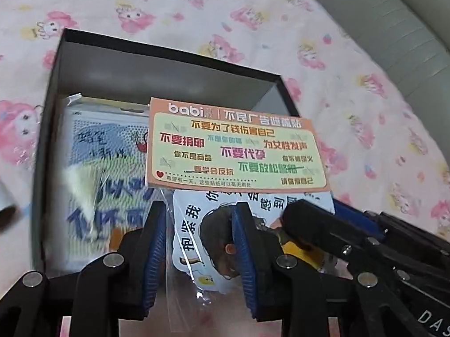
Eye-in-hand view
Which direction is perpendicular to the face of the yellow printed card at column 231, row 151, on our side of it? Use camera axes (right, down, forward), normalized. x=0.31, y=-0.39, z=-0.87
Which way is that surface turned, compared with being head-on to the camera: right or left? Right
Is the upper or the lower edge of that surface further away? Upper
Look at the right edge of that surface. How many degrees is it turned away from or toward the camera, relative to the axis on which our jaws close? Away by 12°
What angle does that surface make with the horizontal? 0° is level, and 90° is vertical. 13°
